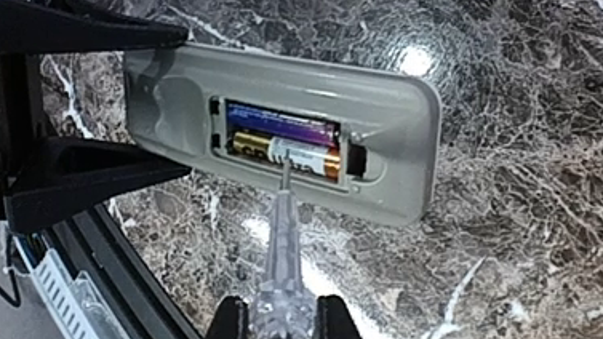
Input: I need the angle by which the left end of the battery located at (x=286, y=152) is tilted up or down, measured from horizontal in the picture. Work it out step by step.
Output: Ends: left (x=231, y=139); right (x=341, y=163)
Result: 12 degrees up
